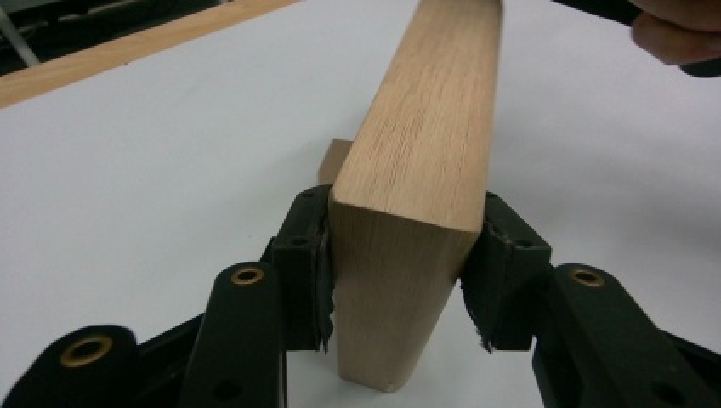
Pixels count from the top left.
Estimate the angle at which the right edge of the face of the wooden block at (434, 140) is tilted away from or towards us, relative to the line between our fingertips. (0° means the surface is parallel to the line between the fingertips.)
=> 3° away.
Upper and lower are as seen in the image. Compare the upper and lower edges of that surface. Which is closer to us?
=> Lower.
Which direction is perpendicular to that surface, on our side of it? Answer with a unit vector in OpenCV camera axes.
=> (0.04, -0.61, -0.79)
